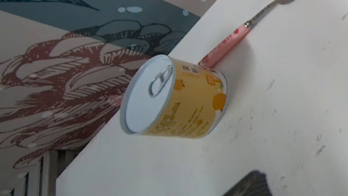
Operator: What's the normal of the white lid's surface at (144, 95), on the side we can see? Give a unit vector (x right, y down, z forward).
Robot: [-0.84, -0.25, -0.48]
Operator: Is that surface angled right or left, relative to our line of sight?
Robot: Left
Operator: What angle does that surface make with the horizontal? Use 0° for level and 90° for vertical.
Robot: 0 degrees
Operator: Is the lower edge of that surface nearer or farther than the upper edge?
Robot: Nearer
